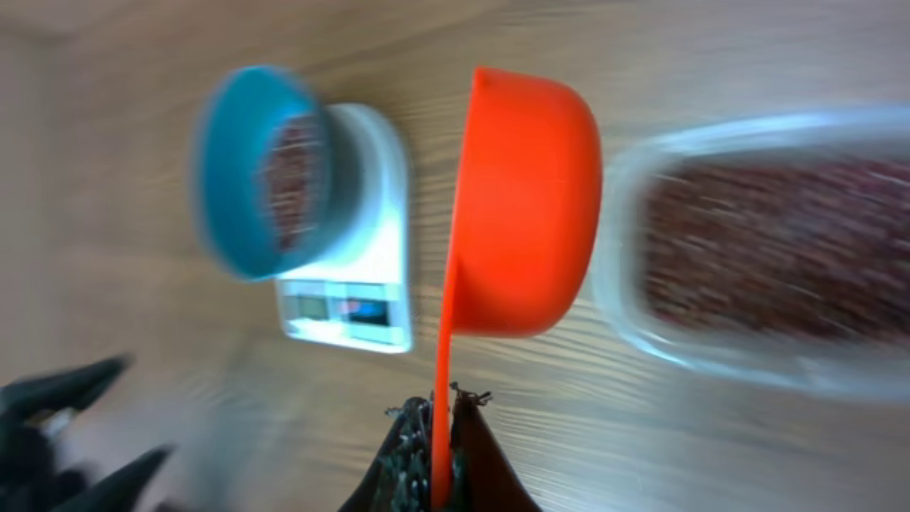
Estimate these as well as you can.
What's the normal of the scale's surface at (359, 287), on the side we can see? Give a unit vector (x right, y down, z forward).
x=-0.54, y=0.15, z=-0.83
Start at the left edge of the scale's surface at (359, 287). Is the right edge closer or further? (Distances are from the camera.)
Closer.
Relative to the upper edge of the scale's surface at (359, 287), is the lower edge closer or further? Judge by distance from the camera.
Further.
